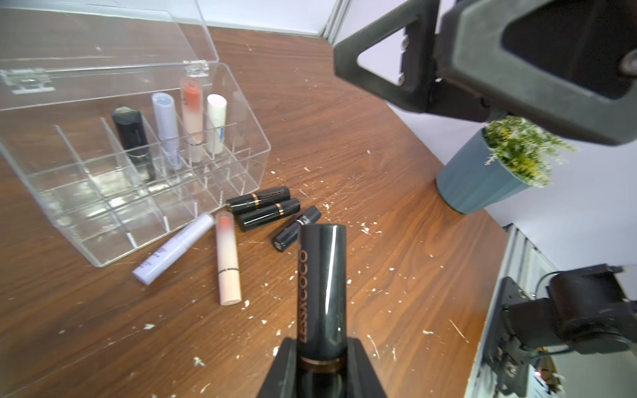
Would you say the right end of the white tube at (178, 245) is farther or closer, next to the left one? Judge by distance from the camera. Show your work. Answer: Ends: right (212, 216); left (138, 279)
Axis, left to right (right, down, forward): (0.43, -0.55, 0.71)
Result: farther
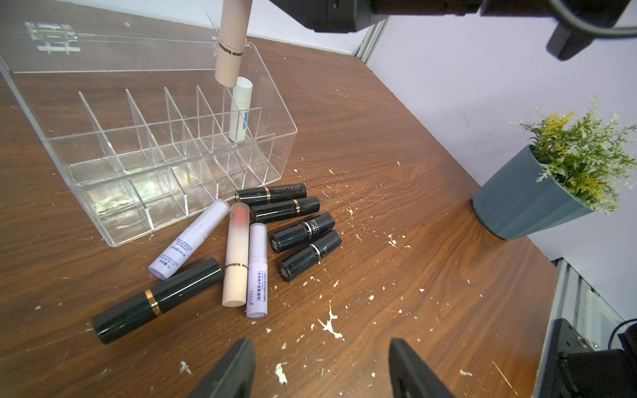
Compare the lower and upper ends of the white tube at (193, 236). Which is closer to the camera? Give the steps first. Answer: Ends: lower (156, 276); upper (226, 201)
Axis, upper to lower (right, down, forward): (-0.30, 0.58, -0.76)
Result: lower
